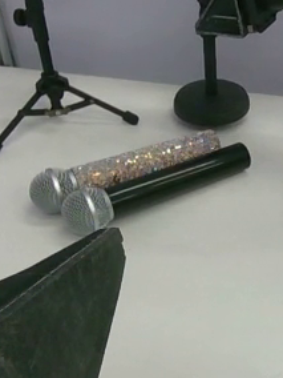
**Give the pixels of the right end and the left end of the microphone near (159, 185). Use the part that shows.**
(249, 154) and (64, 218)

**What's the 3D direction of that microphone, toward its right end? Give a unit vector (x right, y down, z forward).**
(0.88, -0.31, 0.36)

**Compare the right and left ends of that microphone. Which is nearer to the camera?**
The left end.

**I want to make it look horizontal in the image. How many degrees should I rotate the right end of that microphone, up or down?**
Turn it 19 degrees down.

